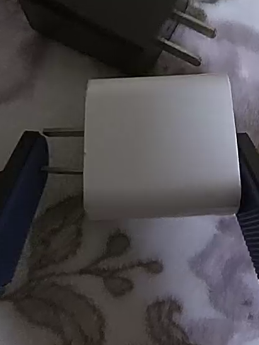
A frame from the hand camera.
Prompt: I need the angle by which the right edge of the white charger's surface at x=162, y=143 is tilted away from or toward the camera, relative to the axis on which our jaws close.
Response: toward the camera by 10°

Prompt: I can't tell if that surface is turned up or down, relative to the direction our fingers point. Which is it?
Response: up

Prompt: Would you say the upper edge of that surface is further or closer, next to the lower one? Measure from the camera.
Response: further

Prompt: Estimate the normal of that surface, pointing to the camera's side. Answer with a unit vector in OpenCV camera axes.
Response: x=-0.17, y=-0.15, z=-0.97

